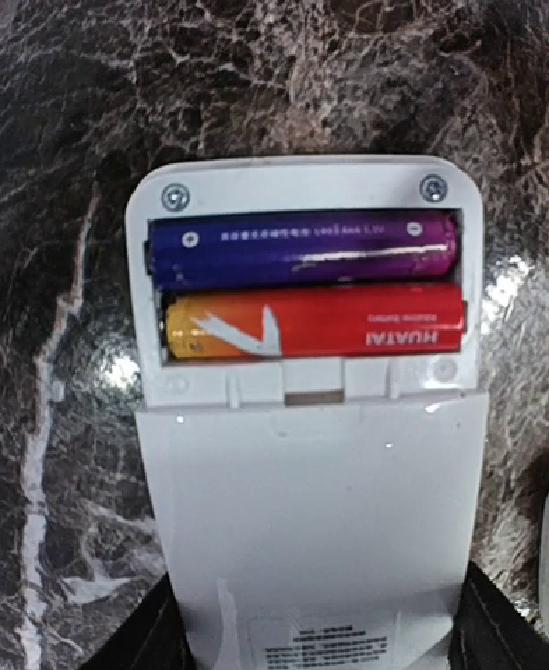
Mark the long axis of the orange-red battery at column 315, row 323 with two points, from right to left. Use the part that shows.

column 464, row 316 and column 165, row 330

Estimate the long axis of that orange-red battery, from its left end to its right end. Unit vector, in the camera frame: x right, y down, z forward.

x=1.00, y=-0.05, z=-0.05

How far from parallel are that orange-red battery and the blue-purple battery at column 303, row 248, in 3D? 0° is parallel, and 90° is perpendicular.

2 degrees

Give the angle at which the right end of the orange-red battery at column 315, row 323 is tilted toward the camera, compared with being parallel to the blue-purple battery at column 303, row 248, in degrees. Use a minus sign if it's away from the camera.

2

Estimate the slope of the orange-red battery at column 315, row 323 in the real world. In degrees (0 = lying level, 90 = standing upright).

1 degree

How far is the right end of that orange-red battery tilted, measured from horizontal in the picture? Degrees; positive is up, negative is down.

3

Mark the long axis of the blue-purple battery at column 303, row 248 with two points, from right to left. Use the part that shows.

column 457, row 244 and column 148, row 258

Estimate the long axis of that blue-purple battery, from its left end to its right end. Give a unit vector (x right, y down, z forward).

x=1.00, y=-0.06, z=-0.01

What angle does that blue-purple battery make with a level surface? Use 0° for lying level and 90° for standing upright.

1 degree

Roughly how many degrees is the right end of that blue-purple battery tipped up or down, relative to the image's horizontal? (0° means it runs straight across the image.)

3 degrees up

